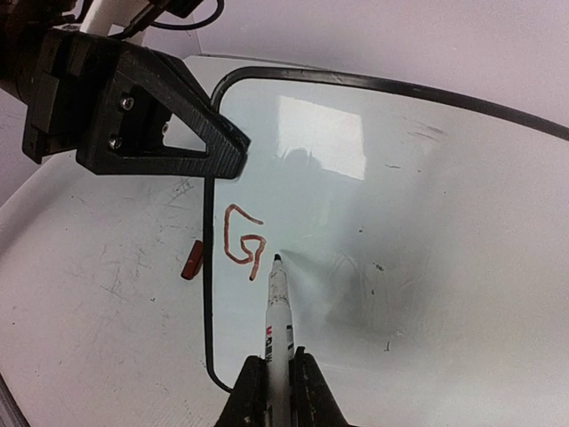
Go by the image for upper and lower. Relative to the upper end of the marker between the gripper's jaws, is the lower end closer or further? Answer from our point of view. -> Closer.
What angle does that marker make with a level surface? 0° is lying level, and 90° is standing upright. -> 25°.
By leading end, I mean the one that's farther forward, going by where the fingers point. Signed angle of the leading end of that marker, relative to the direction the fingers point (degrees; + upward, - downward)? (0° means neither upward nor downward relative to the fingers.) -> -1
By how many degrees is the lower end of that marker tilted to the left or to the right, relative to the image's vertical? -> 0°.
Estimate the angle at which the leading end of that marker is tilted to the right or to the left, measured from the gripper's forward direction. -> 0°.
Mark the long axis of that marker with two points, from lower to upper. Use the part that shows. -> (279, 426) and (278, 254)
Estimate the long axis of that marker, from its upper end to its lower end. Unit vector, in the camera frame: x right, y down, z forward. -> [0.02, 0.42, -0.91]
